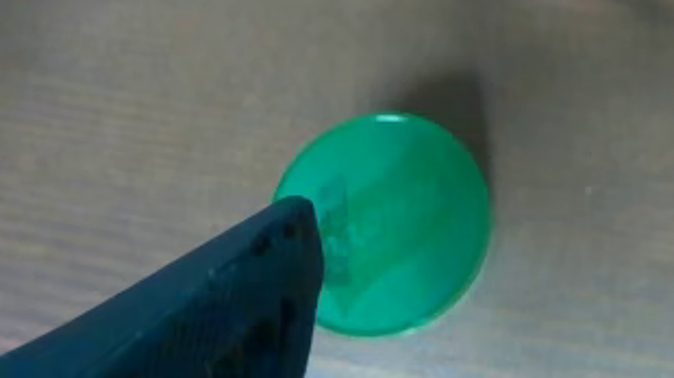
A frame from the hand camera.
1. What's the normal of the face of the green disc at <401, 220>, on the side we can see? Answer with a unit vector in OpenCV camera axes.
x=-0.09, y=-0.13, z=-0.99
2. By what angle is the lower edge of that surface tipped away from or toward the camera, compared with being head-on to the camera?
Toward the camera by 5°.
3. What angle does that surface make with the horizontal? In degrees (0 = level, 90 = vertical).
6°.
